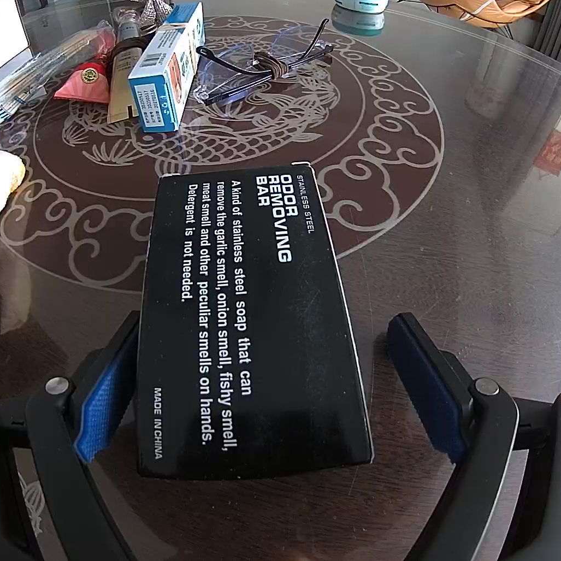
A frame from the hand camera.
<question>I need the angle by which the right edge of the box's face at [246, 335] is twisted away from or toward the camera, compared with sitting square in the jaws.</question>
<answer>Toward by 1°</answer>
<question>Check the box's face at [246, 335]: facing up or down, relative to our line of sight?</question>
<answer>Up</answer>
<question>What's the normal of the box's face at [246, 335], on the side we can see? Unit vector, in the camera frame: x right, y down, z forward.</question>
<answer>[0.01, -0.47, -0.88]</answer>
